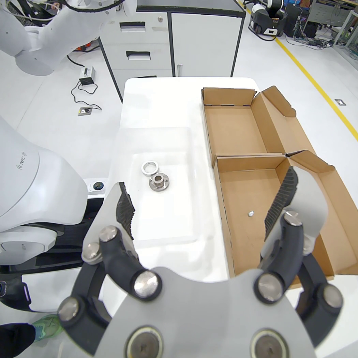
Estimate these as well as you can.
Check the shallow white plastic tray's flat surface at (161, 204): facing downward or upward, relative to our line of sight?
up
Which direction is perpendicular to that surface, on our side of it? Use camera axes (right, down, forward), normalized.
(-0.05, -0.48, -0.88)
